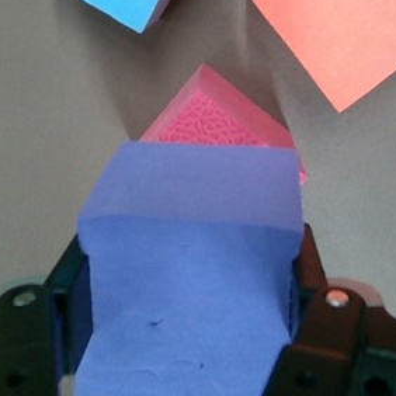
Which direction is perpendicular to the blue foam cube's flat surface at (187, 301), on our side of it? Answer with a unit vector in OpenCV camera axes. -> (-0.09, 0.39, -0.92)
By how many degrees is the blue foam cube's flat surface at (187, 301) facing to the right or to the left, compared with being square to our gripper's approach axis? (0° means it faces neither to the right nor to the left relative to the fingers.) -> 2 degrees to the left
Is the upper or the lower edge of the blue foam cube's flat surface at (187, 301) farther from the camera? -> The lower edge
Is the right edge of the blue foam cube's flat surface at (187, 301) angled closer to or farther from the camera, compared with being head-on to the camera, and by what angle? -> 7 degrees closer to the camera
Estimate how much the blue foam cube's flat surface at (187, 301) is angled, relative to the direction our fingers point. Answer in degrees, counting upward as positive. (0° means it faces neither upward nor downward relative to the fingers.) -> -4
